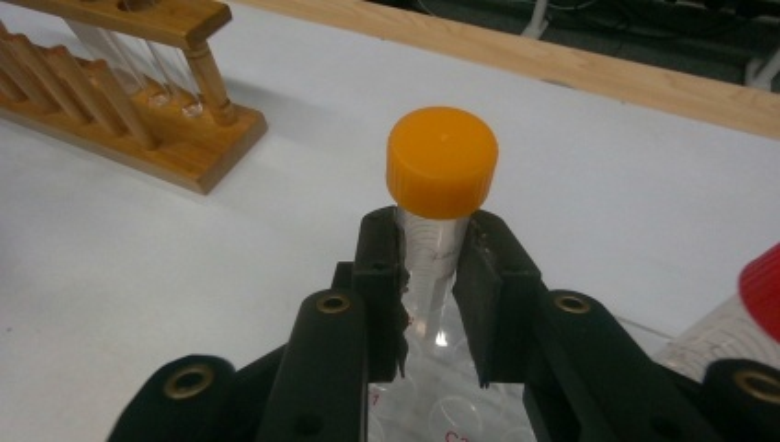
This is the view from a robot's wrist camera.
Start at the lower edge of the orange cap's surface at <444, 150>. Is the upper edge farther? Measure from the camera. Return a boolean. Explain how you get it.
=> Normal (right, down, forward): [-0.04, -0.56, -0.83]
Result: True
